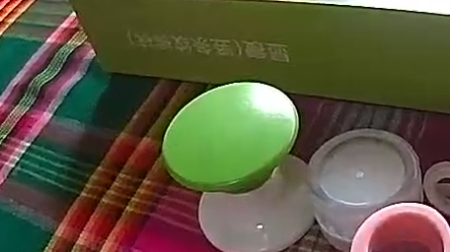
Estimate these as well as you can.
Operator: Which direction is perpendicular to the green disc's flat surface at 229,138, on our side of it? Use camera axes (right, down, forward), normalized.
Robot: x=-0.29, y=-0.68, z=-0.67
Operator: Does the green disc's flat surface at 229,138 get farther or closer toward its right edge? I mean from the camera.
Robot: closer
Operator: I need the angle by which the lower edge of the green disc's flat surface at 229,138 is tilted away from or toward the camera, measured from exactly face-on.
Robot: toward by 44 deg
